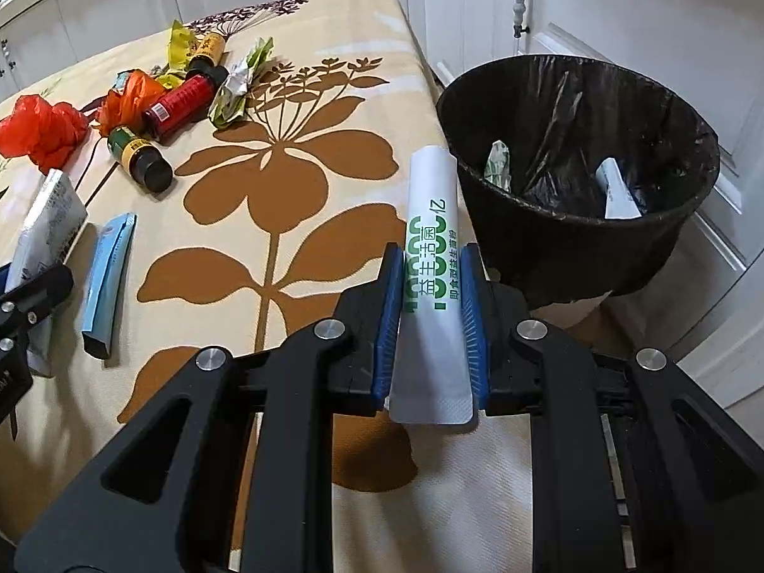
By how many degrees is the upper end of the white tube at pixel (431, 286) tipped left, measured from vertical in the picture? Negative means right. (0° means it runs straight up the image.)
0
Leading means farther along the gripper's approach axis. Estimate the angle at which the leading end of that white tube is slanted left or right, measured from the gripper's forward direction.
0 degrees
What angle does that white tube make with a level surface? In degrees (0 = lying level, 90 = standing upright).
2 degrees
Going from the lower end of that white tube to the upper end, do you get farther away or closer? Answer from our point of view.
farther away
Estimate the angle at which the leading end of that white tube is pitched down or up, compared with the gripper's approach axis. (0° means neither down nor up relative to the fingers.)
28 degrees up
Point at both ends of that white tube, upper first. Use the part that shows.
(431, 146) and (432, 424)
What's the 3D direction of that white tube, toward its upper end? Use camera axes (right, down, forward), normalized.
(0.08, -0.88, 0.47)
